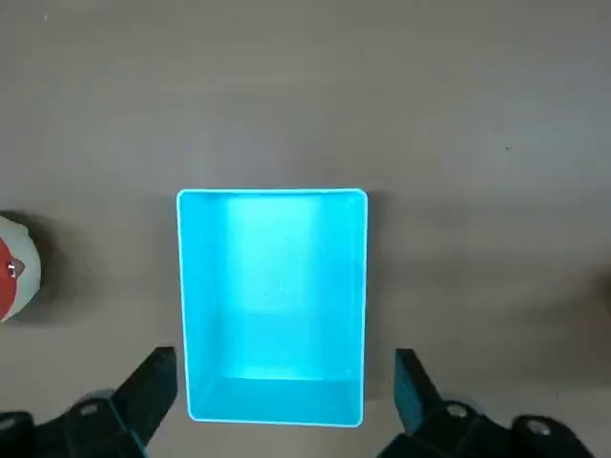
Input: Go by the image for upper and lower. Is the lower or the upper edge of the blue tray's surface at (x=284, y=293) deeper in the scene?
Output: lower
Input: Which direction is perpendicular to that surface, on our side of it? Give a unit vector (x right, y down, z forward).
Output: (-0.07, 0.12, -0.99)
